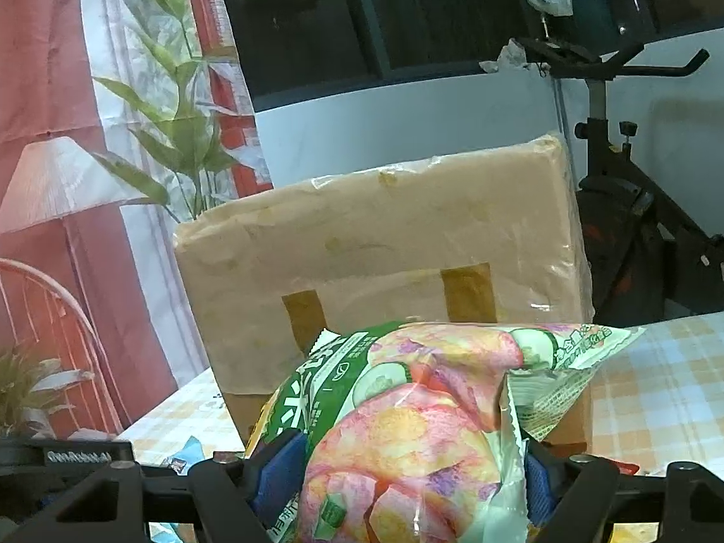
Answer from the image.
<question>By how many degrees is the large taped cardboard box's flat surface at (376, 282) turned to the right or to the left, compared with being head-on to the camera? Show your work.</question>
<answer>Normal (right, down, forward): (-0.39, 0.32, -0.86)
Result: 23° to the left</answer>
